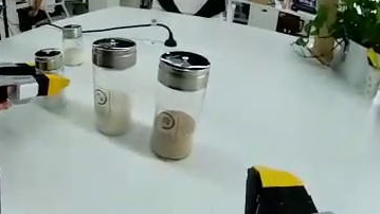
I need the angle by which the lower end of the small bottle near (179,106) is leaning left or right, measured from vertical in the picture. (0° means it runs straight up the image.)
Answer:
10 degrees left
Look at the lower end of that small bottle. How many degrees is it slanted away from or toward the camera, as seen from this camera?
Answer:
34 degrees away
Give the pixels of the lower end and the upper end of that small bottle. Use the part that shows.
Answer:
(168,159) and (187,52)
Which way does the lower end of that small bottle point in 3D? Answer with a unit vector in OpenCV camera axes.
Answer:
[-0.17, 0.83, 0.53]
